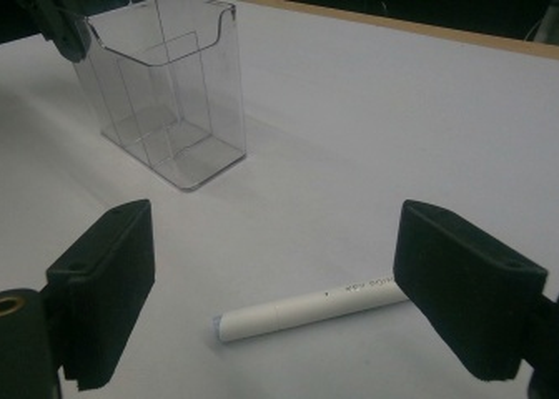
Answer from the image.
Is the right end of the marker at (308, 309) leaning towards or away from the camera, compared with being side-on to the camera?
away
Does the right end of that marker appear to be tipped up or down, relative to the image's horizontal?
up
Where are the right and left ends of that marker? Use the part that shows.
(404, 287) and (217, 331)
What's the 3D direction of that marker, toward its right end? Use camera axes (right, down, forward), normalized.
x=0.96, y=-0.19, z=0.22
